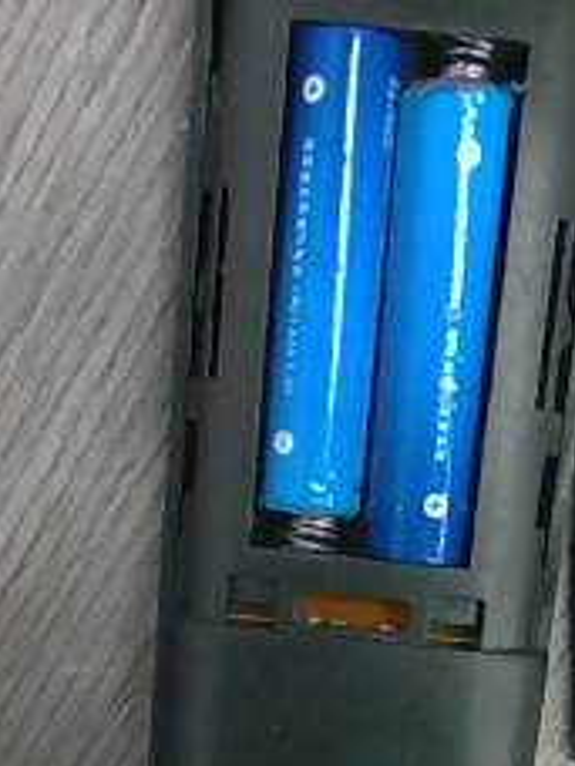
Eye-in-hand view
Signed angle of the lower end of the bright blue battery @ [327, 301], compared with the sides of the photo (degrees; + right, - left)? -4
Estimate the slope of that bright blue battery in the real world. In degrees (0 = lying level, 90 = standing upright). 4 degrees
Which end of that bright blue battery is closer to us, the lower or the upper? lower
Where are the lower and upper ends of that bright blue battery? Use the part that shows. [309, 545] and [347, 26]
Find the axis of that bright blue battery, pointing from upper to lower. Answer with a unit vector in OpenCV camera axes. [-0.08, 0.99, -0.10]
